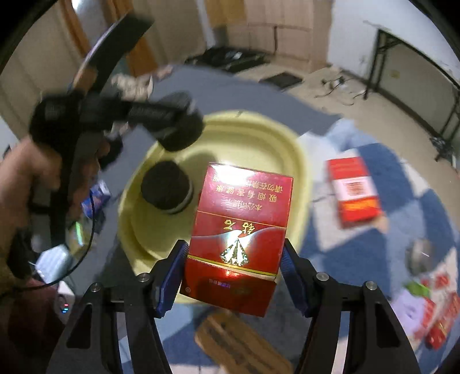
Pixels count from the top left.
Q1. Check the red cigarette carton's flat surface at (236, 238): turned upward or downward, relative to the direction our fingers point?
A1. up

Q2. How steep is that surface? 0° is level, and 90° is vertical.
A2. 18°

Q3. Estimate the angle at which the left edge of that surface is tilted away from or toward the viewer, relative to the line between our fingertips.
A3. 6° away

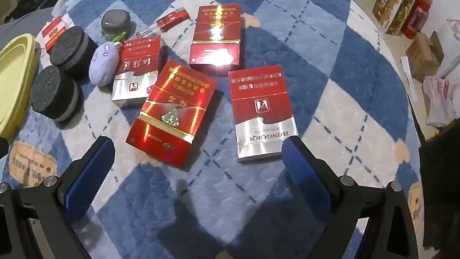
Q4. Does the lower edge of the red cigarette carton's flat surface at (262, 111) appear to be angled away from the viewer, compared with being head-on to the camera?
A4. no

